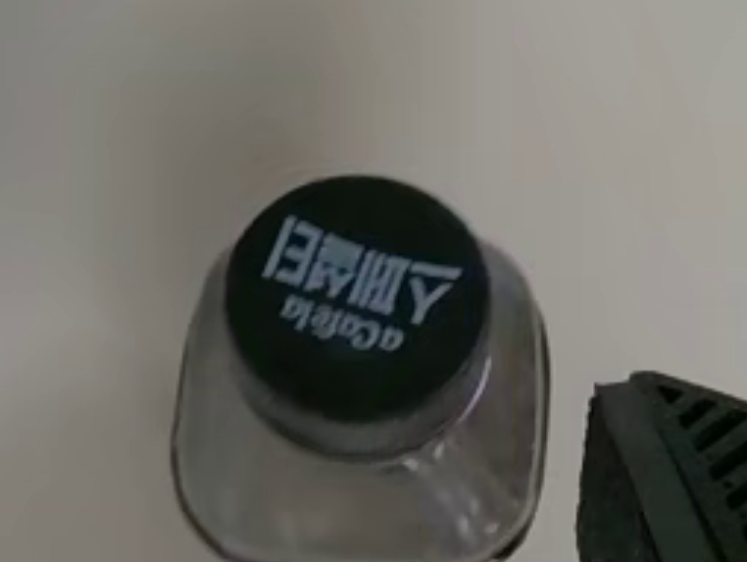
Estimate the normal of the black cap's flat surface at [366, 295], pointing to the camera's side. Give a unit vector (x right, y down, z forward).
[0.00, -0.34, -0.94]
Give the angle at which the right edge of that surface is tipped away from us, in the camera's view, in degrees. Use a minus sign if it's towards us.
0
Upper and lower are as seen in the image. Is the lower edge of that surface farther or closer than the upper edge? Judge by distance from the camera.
closer
